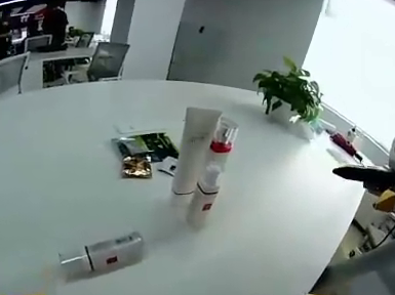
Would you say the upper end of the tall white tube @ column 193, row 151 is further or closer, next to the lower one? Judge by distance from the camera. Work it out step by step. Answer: Ends: upper column 206, row 106; lower column 181, row 196
Axis, lower to upper (right, down, forward): x=0.24, y=-0.87, z=-0.43
Result: Closer.
